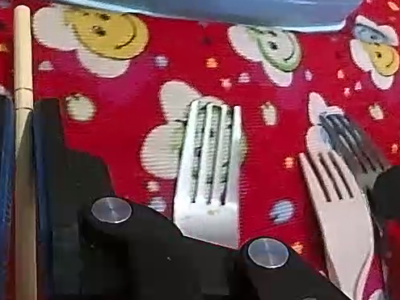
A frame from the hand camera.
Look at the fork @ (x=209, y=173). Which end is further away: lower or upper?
Upper
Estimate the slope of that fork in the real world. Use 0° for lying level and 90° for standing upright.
10 degrees
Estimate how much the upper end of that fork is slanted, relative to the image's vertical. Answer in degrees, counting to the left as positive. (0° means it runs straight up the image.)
-5
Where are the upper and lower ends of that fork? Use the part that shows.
(x=213, y=98) and (x=201, y=247)
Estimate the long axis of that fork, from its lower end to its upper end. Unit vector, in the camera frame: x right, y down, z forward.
x=0.05, y=-0.96, z=0.28
